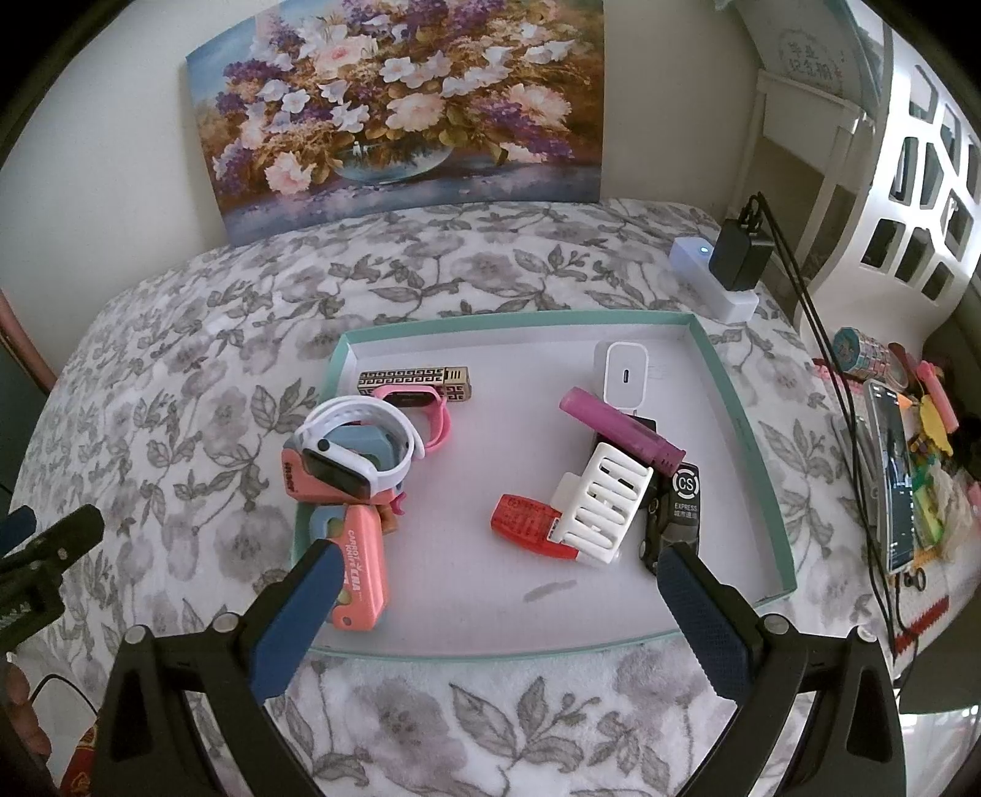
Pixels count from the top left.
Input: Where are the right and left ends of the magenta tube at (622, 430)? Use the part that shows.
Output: (678, 467) and (565, 393)
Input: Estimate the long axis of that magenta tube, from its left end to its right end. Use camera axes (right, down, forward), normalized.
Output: [0.72, 0.49, -0.48]
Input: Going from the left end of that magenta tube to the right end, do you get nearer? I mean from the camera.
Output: Yes
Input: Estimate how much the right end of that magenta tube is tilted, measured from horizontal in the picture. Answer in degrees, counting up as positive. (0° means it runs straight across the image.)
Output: -33
